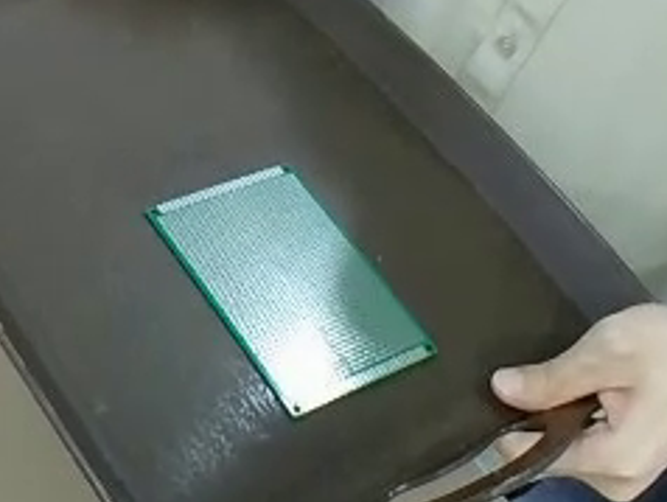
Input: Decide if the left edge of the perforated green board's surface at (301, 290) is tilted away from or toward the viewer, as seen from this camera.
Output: toward
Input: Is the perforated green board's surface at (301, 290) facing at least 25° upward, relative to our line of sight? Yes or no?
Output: yes
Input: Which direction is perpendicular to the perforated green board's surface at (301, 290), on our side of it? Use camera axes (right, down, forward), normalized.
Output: x=0.26, y=-0.63, z=-0.73
